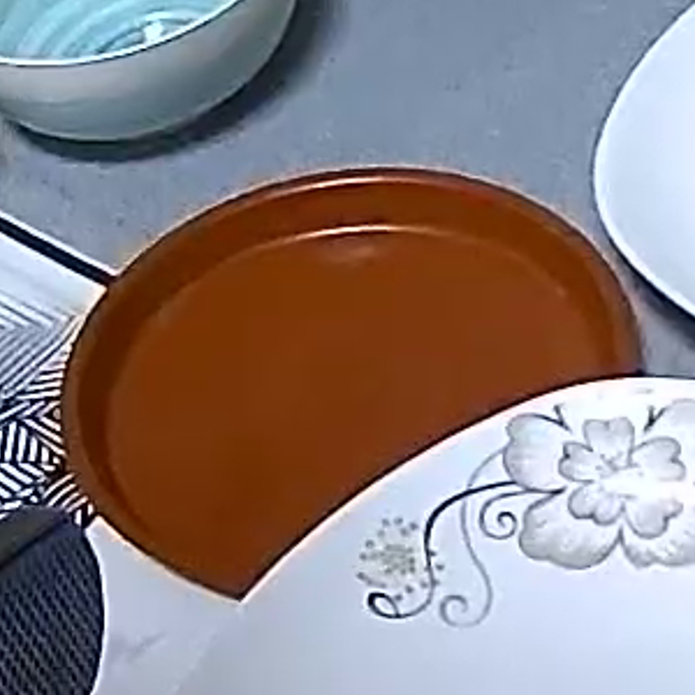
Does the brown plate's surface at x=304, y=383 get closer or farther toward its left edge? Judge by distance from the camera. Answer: farther
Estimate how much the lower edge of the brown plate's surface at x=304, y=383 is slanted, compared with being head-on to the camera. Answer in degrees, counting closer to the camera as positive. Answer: 43
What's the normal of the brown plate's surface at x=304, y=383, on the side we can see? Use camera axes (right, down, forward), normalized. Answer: x=-0.19, y=-0.68, z=-0.71
